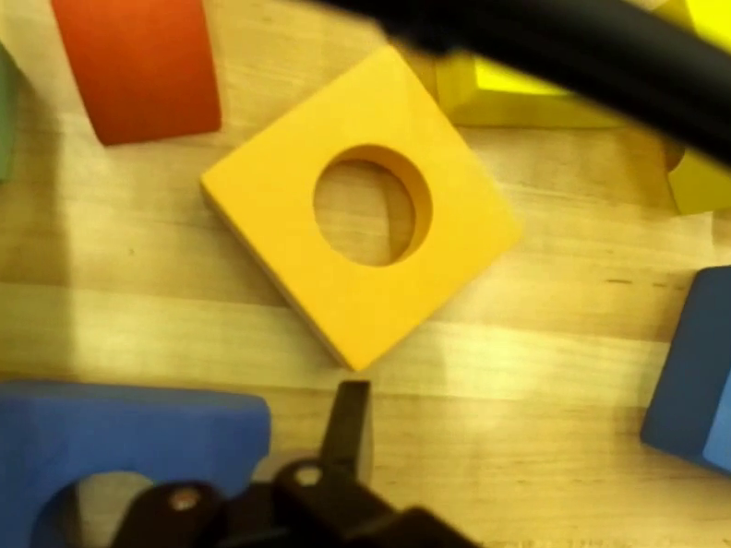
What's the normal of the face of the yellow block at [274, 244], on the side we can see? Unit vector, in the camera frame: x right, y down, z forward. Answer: [0.22, -0.11, -0.97]
